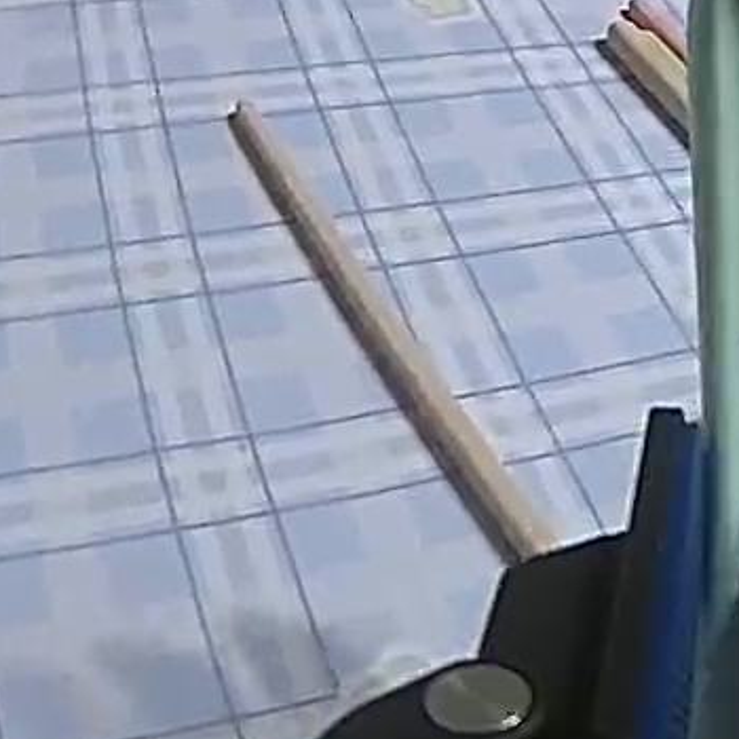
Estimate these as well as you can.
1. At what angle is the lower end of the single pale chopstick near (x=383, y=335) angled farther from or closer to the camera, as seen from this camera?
37 degrees closer.
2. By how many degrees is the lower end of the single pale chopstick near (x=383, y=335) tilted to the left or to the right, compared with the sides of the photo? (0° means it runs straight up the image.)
33 degrees right.
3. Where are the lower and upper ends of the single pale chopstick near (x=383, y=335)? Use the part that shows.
(x=539, y=559) and (x=239, y=105)
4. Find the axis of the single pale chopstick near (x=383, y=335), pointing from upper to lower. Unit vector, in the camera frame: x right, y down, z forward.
[0.44, 0.69, -0.57]
